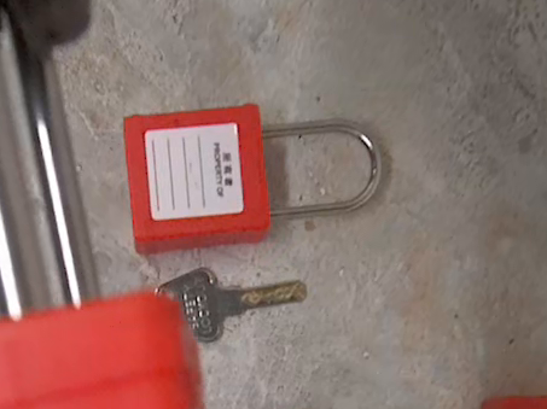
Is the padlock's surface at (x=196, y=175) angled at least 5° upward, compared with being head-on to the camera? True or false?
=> True.
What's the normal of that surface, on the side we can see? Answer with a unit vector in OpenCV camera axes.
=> (0.14, -0.26, -0.95)
